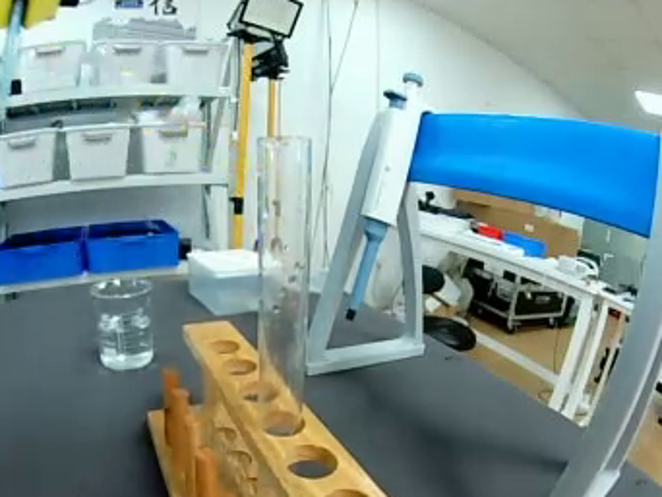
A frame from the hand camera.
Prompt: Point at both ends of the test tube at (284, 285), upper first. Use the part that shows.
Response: (283, 137) and (281, 434)

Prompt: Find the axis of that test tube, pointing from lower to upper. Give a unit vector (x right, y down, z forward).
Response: (0.04, -0.98, -0.19)

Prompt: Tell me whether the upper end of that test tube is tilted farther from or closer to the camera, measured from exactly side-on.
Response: closer

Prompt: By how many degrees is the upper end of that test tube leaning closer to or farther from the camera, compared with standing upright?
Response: 1° closer

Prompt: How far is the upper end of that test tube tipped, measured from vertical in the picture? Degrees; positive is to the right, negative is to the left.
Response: 0

